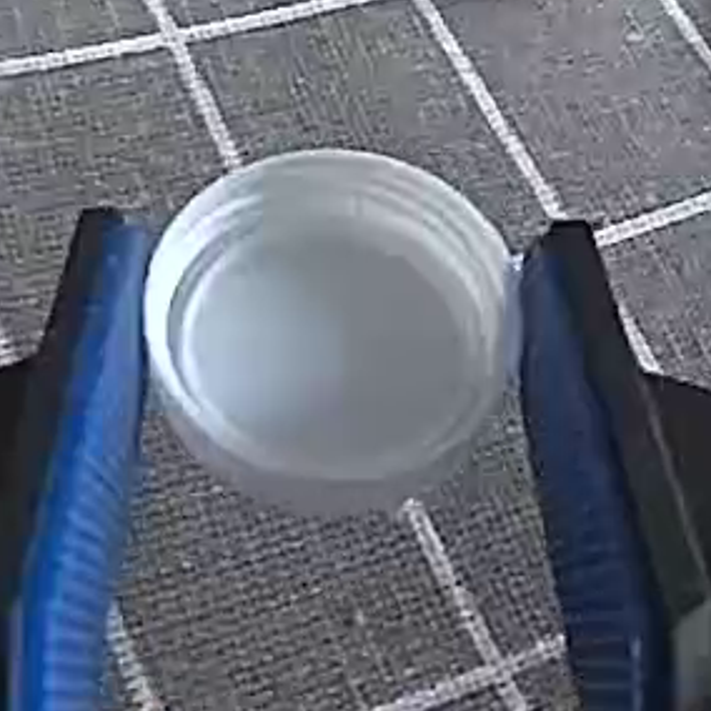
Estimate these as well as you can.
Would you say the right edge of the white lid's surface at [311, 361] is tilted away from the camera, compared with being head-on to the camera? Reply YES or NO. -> YES
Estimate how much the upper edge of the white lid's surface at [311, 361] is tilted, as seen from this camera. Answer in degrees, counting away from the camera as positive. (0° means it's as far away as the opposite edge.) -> 19
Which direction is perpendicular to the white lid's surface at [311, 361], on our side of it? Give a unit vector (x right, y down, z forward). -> (0.37, -0.32, -0.87)
